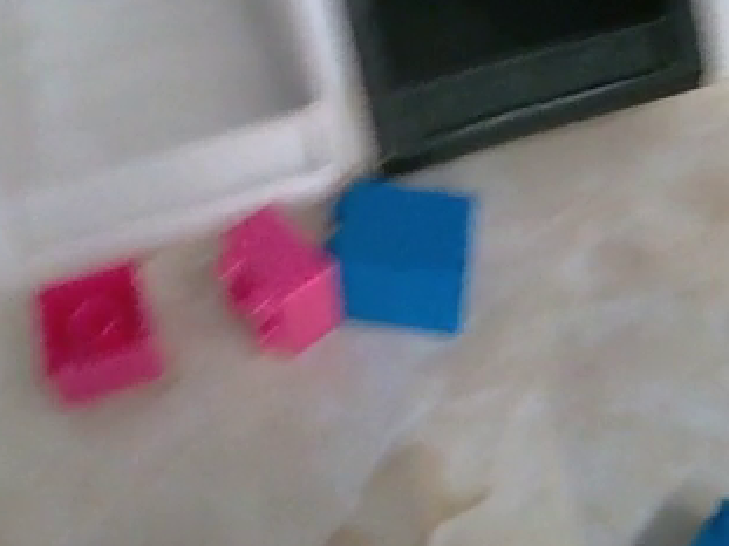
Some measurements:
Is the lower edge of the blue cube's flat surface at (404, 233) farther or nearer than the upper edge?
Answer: nearer
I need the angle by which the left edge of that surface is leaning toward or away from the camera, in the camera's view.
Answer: away from the camera by 1°
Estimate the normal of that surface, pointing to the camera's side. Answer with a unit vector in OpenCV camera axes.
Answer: x=-0.04, y=-0.54, z=-0.84
